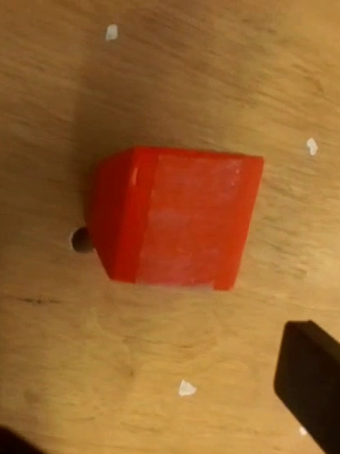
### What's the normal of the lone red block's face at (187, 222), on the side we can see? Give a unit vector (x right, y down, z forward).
[0.32, 0.28, -0.90]

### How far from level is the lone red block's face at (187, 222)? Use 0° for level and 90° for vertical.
7°

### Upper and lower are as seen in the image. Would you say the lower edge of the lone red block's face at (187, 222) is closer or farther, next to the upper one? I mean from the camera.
farther

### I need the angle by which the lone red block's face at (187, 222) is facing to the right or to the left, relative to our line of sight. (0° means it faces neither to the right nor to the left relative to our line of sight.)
right by 21°

